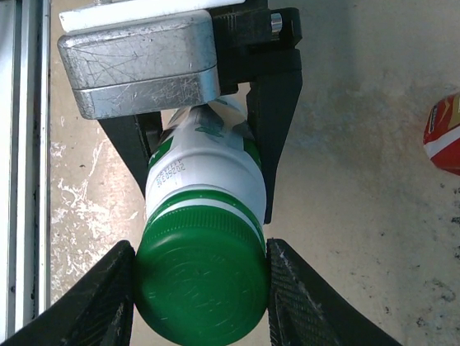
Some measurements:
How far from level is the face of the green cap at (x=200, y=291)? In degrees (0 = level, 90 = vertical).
19°
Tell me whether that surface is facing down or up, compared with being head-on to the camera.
down
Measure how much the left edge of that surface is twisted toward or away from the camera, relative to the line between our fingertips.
1° away
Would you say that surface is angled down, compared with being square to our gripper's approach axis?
no
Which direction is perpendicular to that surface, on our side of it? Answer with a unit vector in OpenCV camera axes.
[0.06, 0.27, -0.96]
